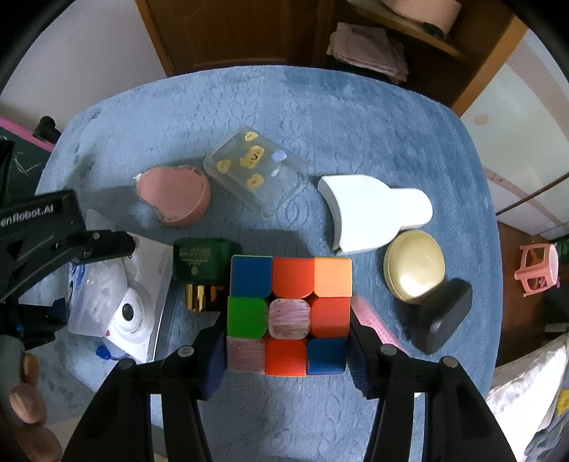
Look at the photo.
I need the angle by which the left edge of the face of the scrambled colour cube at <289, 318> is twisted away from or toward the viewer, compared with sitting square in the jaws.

0 degrees

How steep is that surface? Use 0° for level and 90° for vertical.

2 degrees

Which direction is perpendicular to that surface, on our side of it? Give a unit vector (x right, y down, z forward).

[-0.01, -0.25, -0.97]

